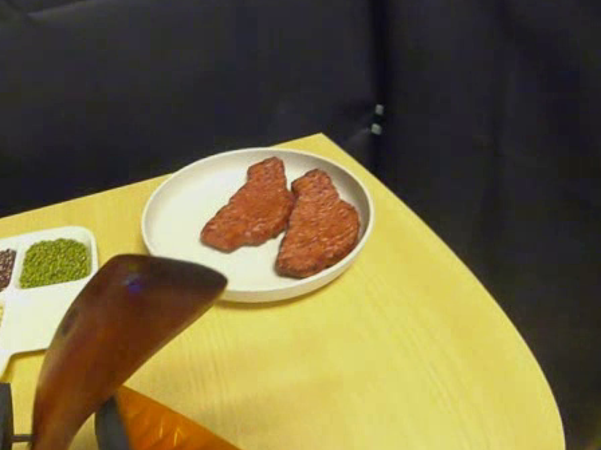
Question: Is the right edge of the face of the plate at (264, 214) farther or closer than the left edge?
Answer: closer

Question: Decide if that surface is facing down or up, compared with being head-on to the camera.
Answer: up

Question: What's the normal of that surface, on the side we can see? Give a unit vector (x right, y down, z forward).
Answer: [-0.08, -0.72, -0.69]

